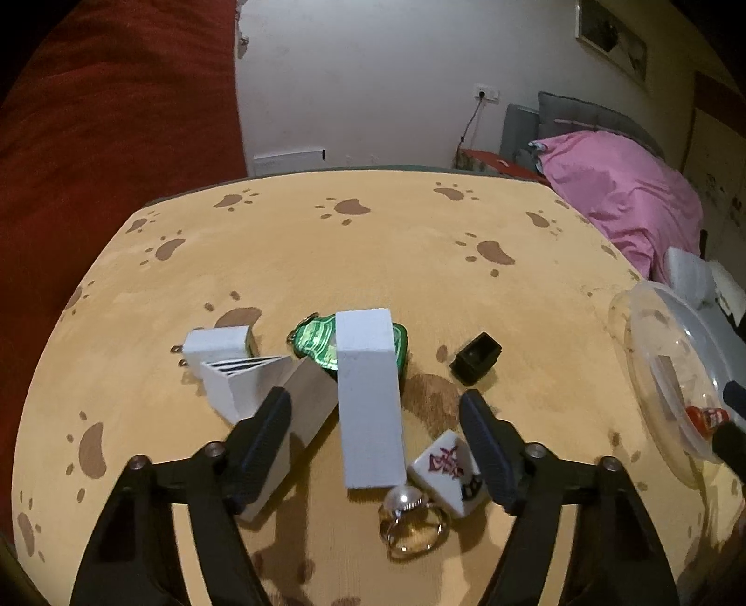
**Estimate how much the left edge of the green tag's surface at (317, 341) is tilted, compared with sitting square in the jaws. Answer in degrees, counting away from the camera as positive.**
-2

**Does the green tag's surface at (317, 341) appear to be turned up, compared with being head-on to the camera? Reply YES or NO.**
YES

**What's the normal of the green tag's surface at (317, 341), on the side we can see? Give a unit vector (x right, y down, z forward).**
(0.04, -0.68, -0.73)

